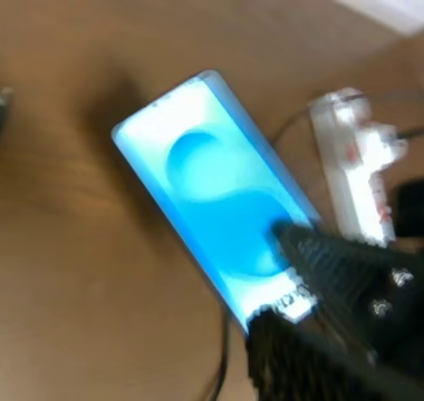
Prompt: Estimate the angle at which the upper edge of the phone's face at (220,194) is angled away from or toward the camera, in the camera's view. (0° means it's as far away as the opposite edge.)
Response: 6 degrees away from the camera.

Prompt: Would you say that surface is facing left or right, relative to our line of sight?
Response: Right.

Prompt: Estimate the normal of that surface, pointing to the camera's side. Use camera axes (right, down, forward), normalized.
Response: [0.33, -0.08, -0.94]

